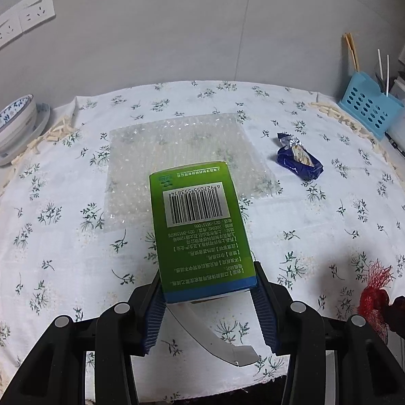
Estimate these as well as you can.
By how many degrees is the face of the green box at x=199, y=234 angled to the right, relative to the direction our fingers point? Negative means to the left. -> 3
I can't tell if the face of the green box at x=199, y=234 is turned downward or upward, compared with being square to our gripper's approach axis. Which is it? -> up
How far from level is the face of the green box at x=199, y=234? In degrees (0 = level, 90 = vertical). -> 7°
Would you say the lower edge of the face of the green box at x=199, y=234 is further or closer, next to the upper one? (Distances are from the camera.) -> closer
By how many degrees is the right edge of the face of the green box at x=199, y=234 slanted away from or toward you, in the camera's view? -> 1° away
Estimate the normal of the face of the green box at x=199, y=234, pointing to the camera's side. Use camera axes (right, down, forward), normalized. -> [0.03, -0.41, -0.91]
